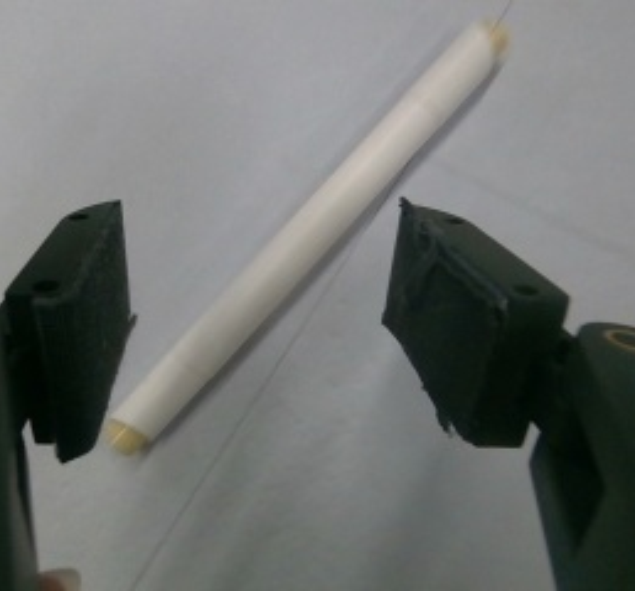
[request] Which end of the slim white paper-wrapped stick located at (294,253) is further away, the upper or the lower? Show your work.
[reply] Ends: lower (116,448); upper (499,27)
Axis, upper to lower (right, down, forward): x=-0.67, y=0.74, z=-0.08
Result: upper
